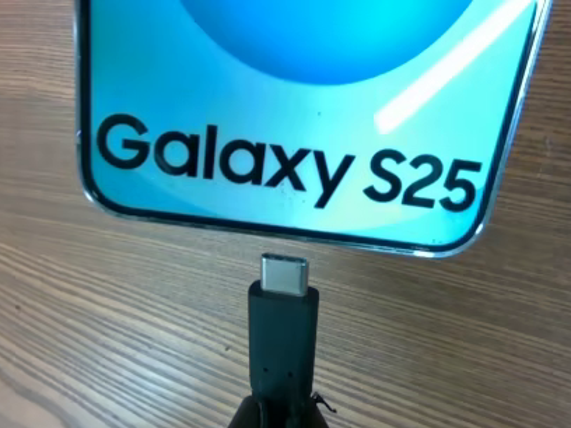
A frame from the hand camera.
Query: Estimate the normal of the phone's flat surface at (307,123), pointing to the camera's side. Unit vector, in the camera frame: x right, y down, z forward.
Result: (-0.03, 0.25, -0.97)
